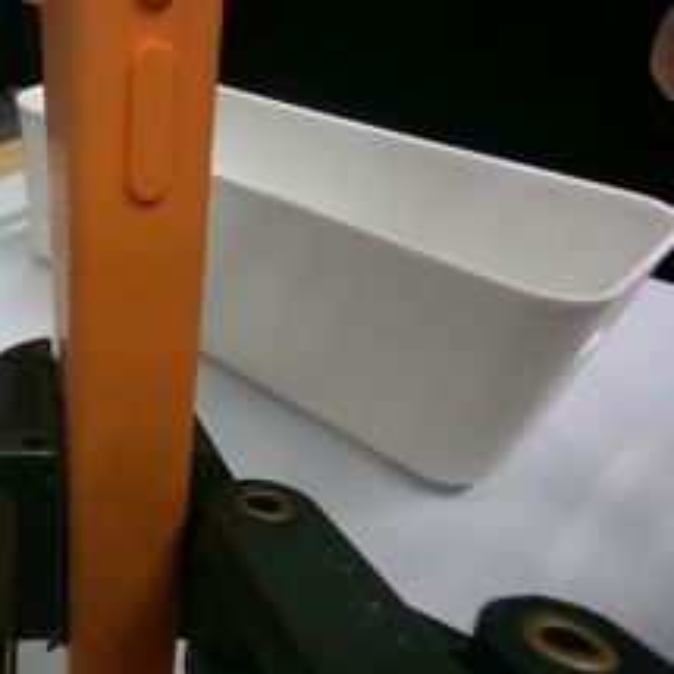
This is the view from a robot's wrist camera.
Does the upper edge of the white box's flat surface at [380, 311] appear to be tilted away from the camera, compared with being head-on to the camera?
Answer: Nope
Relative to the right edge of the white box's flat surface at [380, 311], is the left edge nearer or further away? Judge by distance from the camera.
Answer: Further away
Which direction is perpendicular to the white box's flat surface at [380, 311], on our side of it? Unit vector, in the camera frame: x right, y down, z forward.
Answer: (-0.51, 0.44, -0.74)
